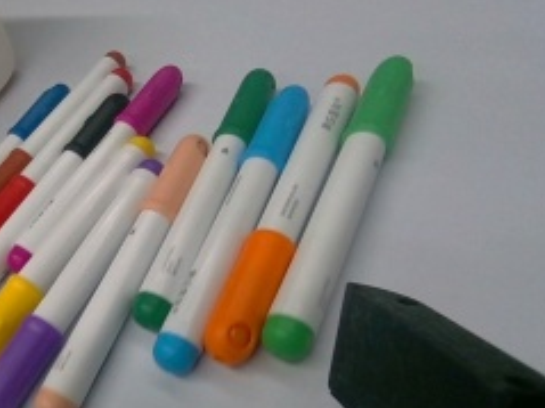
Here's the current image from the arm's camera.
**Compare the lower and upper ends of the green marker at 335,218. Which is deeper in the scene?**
Upper

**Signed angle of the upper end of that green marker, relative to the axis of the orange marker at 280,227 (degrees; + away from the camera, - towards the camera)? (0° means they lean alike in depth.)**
-3

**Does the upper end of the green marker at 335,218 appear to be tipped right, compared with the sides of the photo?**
Yes

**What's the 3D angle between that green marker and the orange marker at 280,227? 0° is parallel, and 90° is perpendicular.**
3 degrees

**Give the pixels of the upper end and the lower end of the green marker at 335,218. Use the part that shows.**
402,57 and 277,357

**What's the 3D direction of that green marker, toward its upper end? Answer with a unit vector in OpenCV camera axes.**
[0.33, -0.73, 0.60]

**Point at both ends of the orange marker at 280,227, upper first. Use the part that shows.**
350,76 and 217,360

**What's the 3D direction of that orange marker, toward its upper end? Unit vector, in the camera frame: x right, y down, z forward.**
[0.32, -0.70, 0.64]

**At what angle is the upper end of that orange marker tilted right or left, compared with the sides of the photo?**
25 degrees right

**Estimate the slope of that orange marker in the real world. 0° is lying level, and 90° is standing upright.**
2 degrees

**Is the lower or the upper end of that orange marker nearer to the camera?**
Lower

